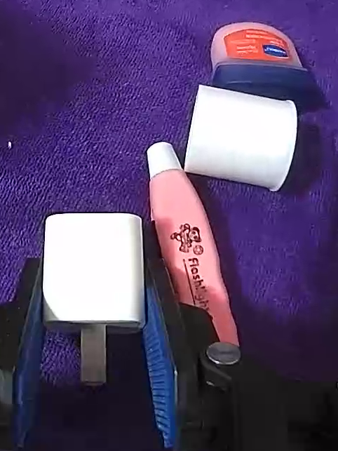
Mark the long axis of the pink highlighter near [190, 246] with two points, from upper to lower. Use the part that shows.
[152, 144] and [225, 348]
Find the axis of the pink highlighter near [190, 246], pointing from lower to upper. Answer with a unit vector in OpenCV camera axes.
x=-0.31, y=-0.88, z=0.36
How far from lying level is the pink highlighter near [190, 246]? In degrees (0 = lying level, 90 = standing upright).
3°
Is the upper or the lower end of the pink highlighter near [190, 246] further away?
upper
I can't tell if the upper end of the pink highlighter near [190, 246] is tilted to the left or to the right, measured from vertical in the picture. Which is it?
left
